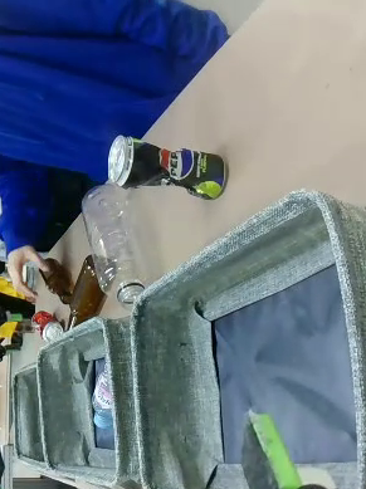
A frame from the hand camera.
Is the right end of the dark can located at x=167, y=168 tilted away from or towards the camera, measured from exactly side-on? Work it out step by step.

Ends: right x=227, y=177; left x=108, y=160
Axis, left to right (right, down, forward): x=0.88, y=0.06, z=0.47
Result: Away from the camera.

